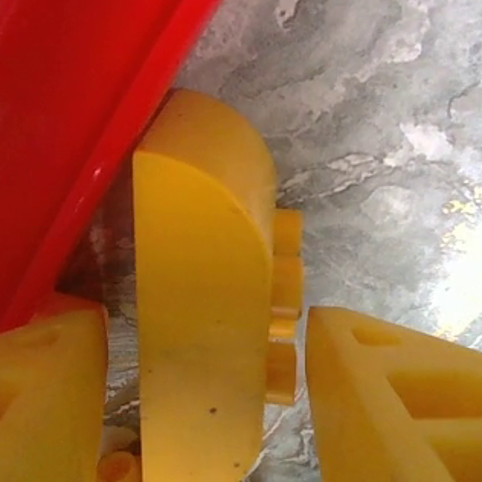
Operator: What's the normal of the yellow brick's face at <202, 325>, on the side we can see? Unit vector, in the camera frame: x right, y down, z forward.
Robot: x=-0.09, y=0.49, z=-0.87
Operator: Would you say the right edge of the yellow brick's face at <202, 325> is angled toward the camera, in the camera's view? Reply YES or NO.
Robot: YES
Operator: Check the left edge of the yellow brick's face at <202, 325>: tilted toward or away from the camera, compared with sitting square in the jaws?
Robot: Away from the camera
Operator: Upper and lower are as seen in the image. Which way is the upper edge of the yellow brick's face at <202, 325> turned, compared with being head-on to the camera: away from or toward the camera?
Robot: Toward the camera
